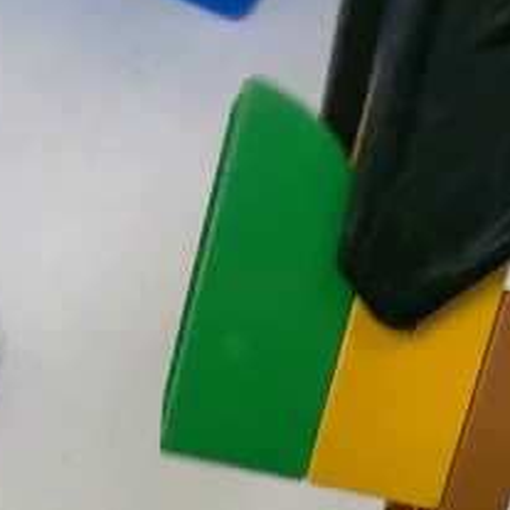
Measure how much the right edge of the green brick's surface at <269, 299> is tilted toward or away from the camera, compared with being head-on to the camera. Away from the camera by 6°.
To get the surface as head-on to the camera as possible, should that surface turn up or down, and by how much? Turn it up by 6°.
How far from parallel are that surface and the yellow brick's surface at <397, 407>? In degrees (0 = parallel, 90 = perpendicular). 3°.
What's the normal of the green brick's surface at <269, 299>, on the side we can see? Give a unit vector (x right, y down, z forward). x=0.09, y=0.06, z=-0.99
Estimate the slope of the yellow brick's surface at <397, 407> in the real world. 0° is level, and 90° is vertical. 40°.
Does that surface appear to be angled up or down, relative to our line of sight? Down.
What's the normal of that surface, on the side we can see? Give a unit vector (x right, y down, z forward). x=0.06, y=0.10, z=-0.99
